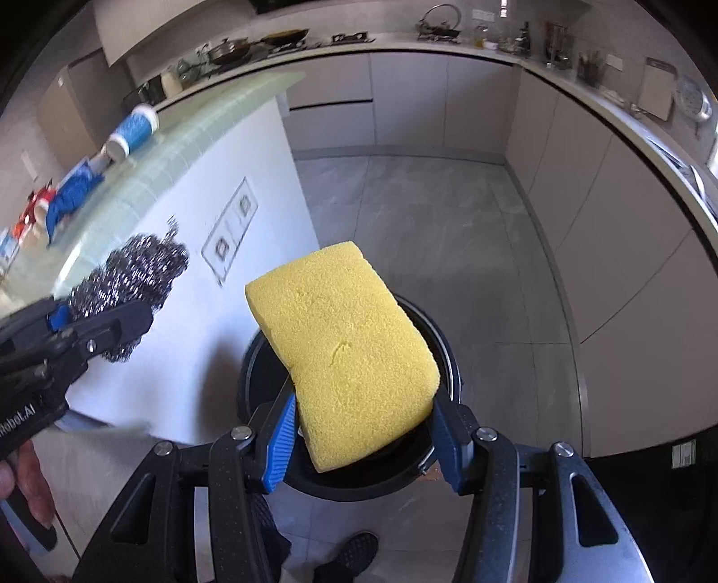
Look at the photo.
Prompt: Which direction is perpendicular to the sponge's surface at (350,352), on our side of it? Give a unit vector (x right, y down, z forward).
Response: (-0.06, -0.57, -0.82)

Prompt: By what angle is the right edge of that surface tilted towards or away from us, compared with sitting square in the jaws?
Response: towards us by 3°

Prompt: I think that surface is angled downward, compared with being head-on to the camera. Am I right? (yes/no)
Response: no

